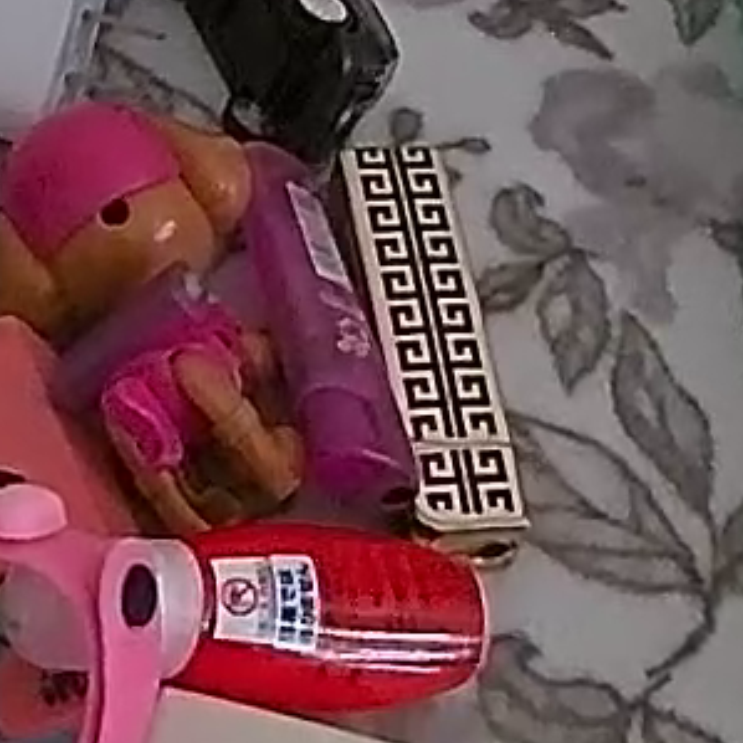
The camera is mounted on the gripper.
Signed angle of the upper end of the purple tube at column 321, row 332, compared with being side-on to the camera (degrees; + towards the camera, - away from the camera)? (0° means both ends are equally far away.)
-43
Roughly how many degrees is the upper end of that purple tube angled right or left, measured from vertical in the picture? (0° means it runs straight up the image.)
17 degrees left.
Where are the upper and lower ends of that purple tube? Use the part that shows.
column 261, row 148 and column 376, row 516
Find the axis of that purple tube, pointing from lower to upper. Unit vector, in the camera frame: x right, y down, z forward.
(-0.24, -0.72, 0.65)
